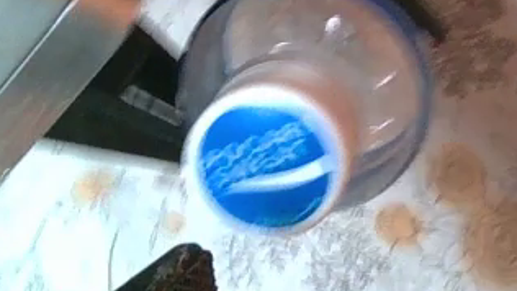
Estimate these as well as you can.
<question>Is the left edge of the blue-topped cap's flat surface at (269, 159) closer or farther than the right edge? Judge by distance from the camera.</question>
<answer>farther</answer>
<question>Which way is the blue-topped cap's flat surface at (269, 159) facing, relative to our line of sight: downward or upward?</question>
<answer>downward</answer>
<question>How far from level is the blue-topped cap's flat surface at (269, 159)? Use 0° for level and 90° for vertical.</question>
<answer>28 deg</answer>
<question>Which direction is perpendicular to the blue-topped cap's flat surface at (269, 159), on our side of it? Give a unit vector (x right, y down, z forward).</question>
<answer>x=-0.17, y=0.34, z=-0.93</answer>
